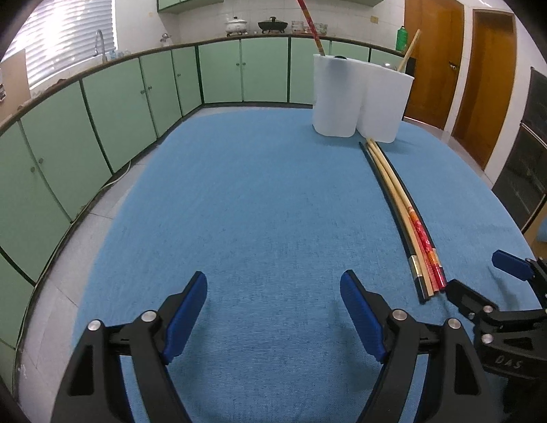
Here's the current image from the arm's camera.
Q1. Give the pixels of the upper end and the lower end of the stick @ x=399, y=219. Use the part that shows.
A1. x=360, y=141 and x=425, y=302

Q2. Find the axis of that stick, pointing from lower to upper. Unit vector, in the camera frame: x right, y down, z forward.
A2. (0.08, -0.71, 0.70)

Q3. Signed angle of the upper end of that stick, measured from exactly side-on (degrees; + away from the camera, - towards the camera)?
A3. 44

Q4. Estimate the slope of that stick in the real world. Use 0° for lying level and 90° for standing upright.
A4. 0 deg

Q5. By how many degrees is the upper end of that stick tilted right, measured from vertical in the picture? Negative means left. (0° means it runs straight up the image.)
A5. -22

